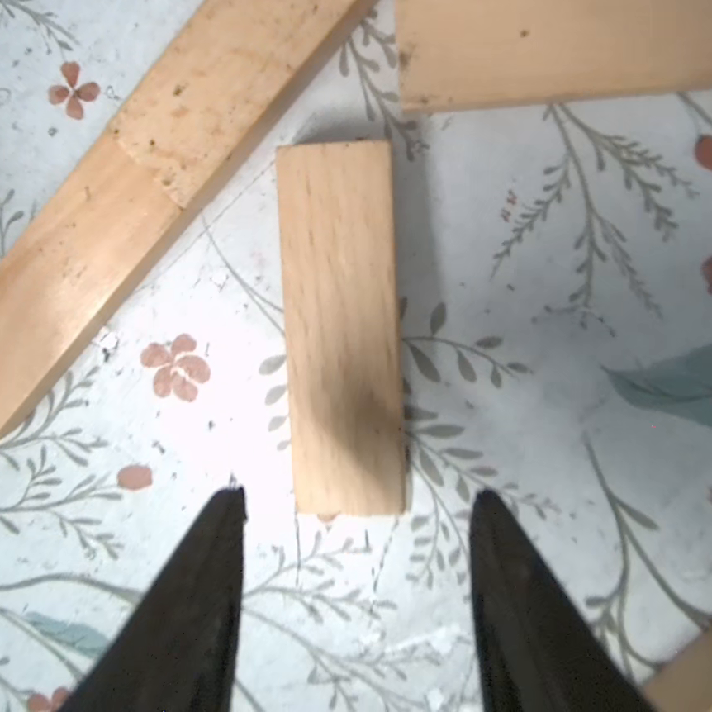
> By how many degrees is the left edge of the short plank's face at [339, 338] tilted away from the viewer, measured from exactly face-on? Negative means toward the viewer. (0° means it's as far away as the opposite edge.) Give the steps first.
Normal (right, down, forward): x=-0.11, y=0.28, z=-0.95
Result: 8
